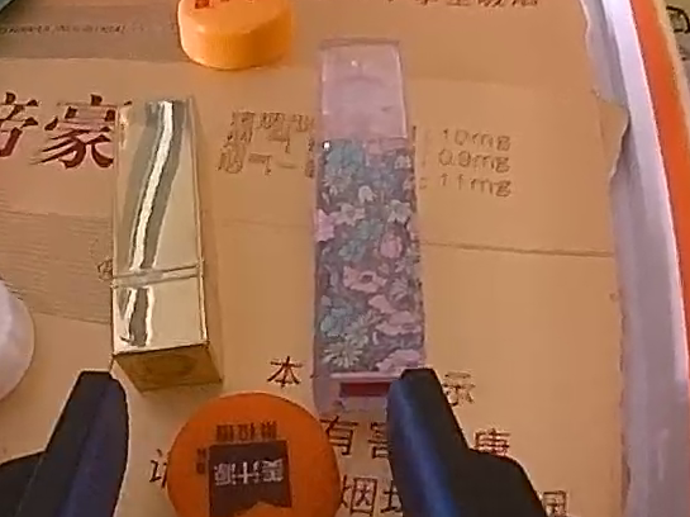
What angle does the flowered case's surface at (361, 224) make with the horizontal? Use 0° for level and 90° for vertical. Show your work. Normal (right, down, forward): (-0.06, -0.50, -0.86)
Up: (-0.03, -0.55, -0.84)
Result: 3 degrees
